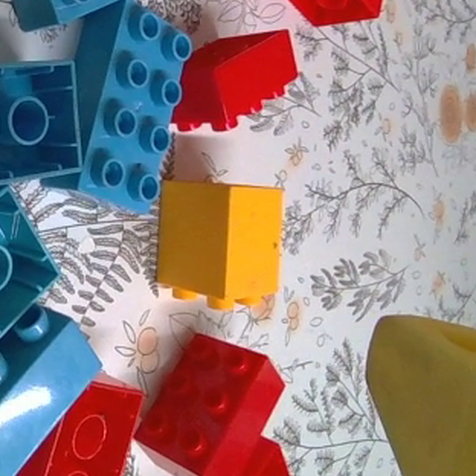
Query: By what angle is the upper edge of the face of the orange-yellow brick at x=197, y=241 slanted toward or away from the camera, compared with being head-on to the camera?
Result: Toward by 3°.
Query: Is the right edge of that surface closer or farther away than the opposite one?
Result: Closer.
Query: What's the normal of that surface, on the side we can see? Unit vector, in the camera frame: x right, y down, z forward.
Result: [-0.57, 0.04, -0.82]
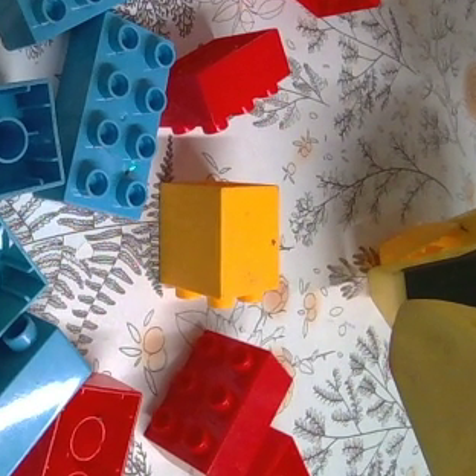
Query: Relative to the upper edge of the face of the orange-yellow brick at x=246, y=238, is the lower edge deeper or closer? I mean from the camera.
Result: Deeper.
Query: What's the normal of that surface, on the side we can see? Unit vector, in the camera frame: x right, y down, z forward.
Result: [0.74, 0.11, -0.66]
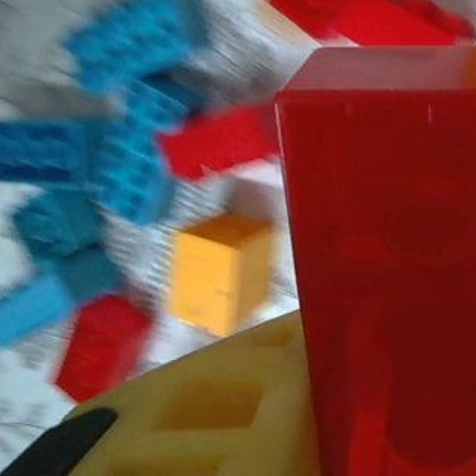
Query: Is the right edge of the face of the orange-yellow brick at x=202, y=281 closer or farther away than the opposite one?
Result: Closer.
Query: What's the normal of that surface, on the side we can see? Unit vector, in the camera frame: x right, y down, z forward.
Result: [-0.58, 0.27, -0.77]
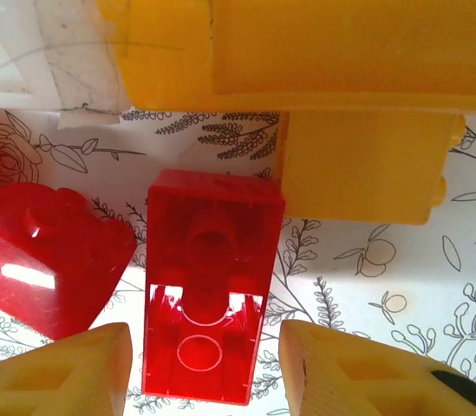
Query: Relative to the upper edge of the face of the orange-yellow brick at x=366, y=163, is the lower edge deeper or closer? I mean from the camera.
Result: Deeper.
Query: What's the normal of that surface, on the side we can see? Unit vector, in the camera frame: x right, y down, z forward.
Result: [0.00, 0.37, -0.93]
